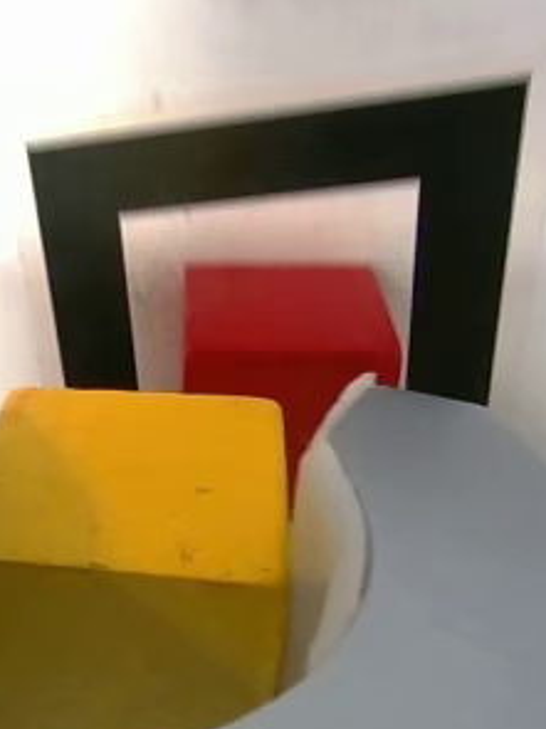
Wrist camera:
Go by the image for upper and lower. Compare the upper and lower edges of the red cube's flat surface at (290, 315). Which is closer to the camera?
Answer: Lower.
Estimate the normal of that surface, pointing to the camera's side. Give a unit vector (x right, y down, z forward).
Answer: x=0.06, y=-0.88, z=-0.48
